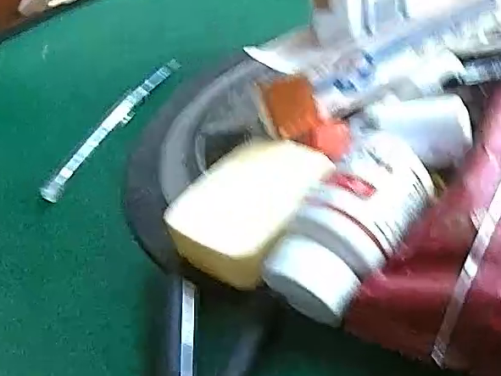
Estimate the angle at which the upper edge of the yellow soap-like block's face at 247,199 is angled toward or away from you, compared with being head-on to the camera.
Away by 48°
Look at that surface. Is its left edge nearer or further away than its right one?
Further away
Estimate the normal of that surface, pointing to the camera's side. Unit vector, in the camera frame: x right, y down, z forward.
(-0.23, -0.74, -0.63)
